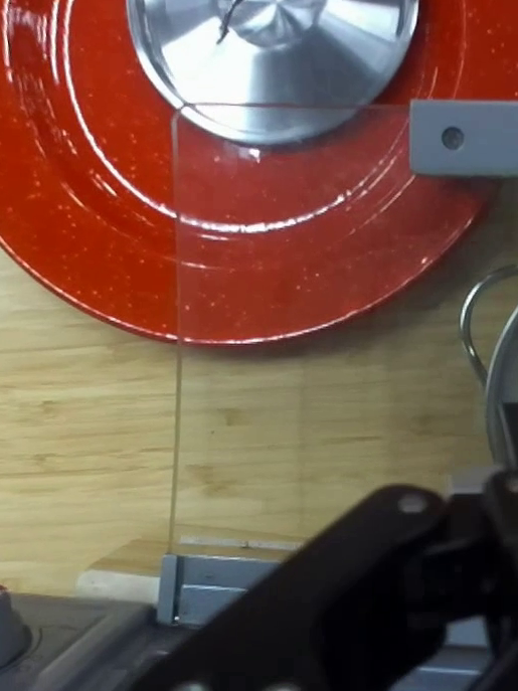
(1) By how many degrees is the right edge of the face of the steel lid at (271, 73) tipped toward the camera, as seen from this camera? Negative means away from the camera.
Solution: 18
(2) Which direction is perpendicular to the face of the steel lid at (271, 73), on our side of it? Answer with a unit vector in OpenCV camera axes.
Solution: x=-0.32, y=0.00, z=-0.95
